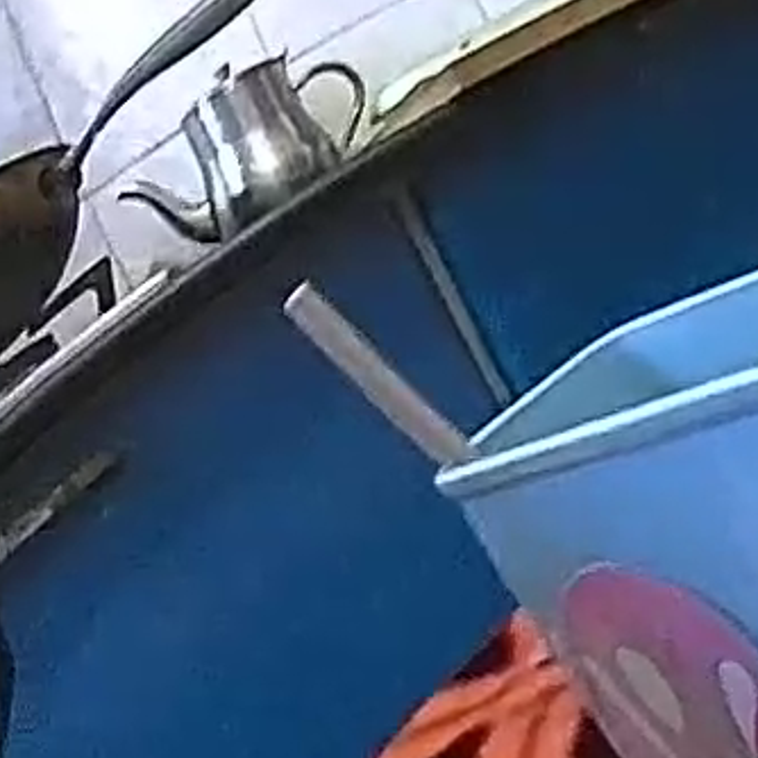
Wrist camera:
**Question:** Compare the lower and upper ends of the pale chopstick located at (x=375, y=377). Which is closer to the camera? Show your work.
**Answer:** Ends: lower (x=461, y=463); upper (x=291, y=291)
Axis, upper to lower (right, down, forward): x=0.72, y=0.67, z=0.18
Result: Upper

